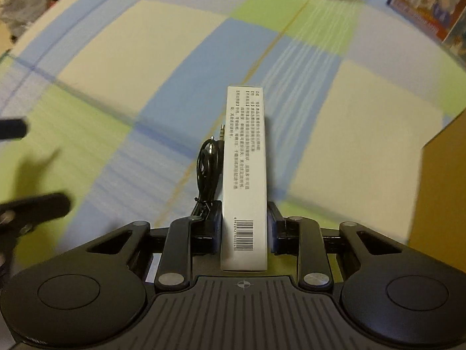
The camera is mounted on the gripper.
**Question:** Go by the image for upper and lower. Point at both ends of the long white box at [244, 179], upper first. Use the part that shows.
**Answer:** [243, 86] and [245, 271]

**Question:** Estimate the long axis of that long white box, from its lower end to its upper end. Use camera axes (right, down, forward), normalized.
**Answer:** (0.01, -0.89, 0.45)

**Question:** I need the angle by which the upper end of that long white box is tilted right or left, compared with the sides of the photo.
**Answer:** 1 degree left.

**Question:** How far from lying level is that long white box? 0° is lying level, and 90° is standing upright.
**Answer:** 8 degrees.

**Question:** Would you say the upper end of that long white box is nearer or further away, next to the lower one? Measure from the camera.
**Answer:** Further away.

